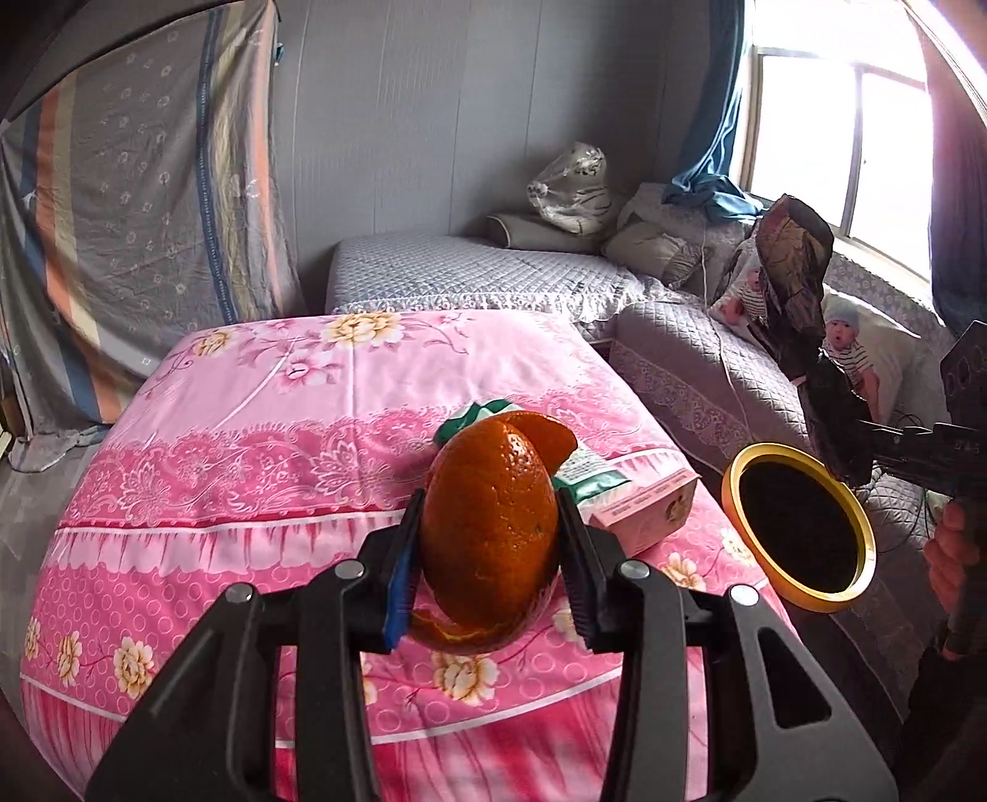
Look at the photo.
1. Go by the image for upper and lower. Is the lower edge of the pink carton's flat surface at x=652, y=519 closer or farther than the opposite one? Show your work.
Normal (right, down, forward): x=0.41, y=0.34, z=-0.85
Result: Farther.
